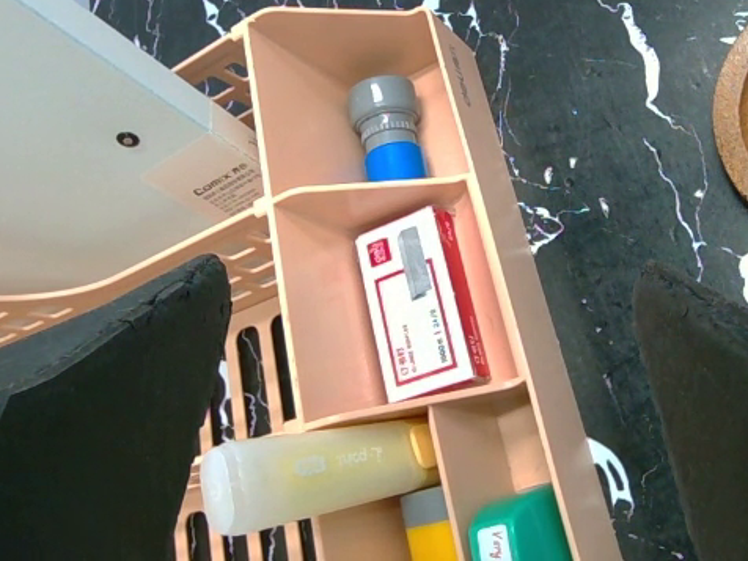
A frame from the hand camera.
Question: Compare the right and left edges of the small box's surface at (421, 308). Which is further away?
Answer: The left edge

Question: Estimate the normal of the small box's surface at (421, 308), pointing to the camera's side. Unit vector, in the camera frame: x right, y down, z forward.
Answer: [-0.54, -0.13, -0.83]

